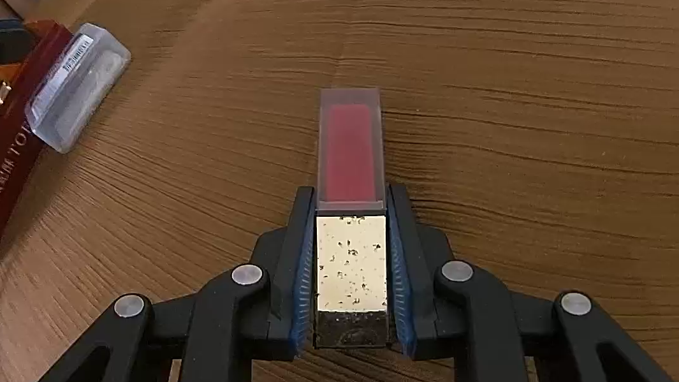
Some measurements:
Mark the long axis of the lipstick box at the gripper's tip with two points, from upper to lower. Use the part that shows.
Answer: <353, 88> and <347, 348>
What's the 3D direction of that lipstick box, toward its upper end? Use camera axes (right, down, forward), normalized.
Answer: x=0.04, y=-0.89, z=0.46
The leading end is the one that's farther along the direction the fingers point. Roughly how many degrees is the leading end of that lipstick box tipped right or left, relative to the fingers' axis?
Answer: 1 deg right
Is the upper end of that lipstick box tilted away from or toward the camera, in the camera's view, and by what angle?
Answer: 27 deg away from the camera
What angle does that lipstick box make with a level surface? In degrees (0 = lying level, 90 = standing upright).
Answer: 6 deg
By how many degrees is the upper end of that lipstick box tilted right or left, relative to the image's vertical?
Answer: 1 deg right
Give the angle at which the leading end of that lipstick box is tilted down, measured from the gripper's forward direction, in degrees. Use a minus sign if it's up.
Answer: -34
